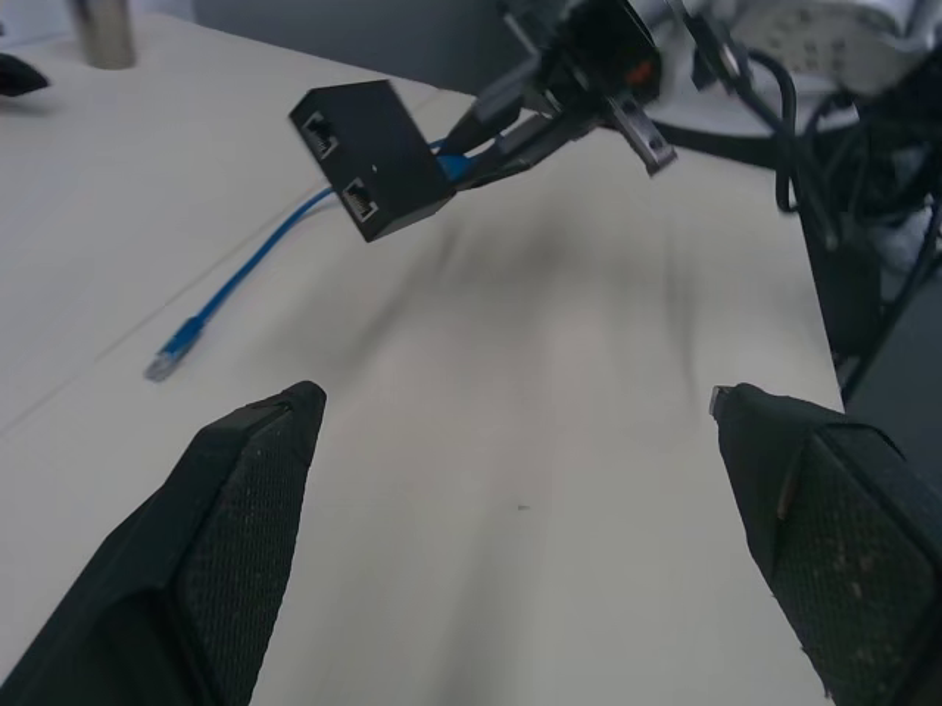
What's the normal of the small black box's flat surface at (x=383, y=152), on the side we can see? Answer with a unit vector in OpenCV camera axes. (0.64, -0.28, -0.71)
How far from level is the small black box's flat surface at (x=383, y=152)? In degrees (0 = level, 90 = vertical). 40 degrees.
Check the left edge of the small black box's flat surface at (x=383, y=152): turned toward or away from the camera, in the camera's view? Toward.
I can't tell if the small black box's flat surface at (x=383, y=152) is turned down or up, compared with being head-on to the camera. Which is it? Up.
